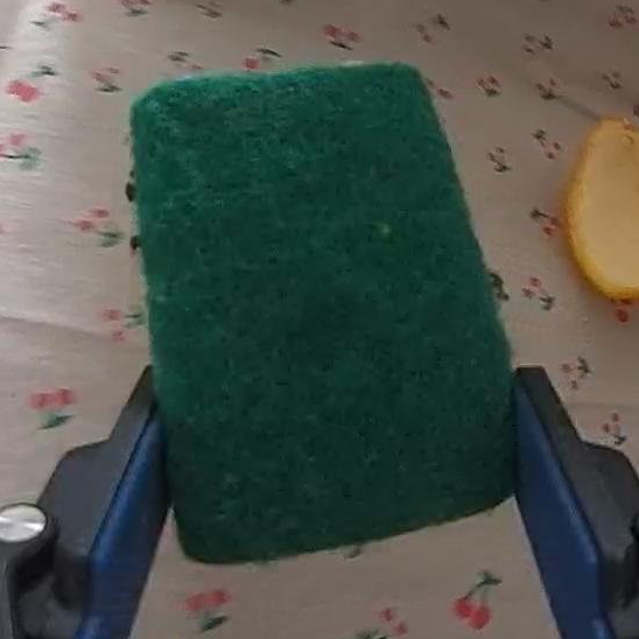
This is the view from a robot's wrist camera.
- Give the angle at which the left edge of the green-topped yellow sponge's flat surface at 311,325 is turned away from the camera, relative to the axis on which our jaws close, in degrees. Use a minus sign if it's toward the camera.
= -7
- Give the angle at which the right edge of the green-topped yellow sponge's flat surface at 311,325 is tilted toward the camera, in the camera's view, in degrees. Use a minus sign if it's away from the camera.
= -6
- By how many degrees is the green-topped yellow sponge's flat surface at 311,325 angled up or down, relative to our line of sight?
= 16 deg up
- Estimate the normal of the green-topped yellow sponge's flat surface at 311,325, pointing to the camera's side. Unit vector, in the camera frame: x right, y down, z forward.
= x=0.10, y=-0.28, z=-0.95
